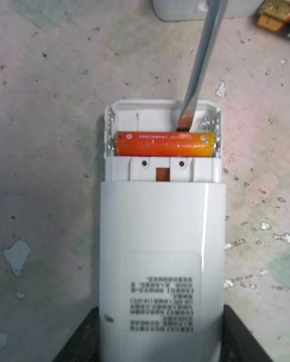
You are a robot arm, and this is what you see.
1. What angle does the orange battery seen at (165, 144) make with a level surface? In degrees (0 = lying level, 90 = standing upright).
2 degrees
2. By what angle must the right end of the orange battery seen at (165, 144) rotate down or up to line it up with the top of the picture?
Turn it 1 degree up
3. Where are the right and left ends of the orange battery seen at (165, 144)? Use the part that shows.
(215, 145) and (115, 143)
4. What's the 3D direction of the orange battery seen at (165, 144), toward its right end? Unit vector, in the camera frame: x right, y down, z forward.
[0.99, 0.02, -0.11]
